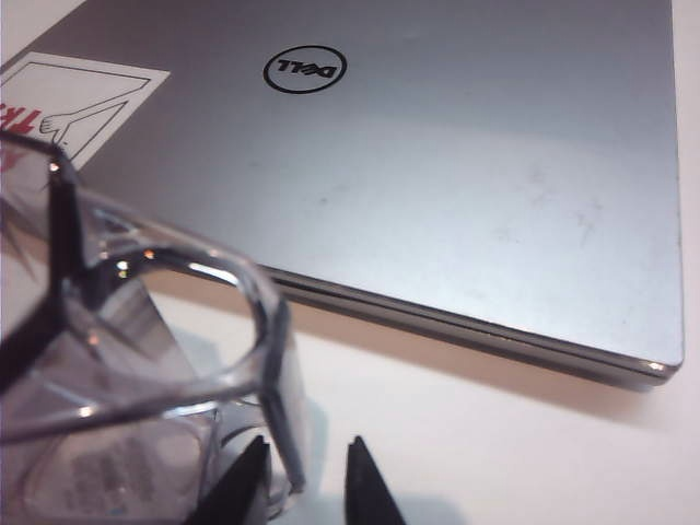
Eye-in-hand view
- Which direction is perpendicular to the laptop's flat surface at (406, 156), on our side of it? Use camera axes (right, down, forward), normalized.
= [-0.08, -0.59, -0.80]
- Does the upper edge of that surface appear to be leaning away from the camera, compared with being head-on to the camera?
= Yep
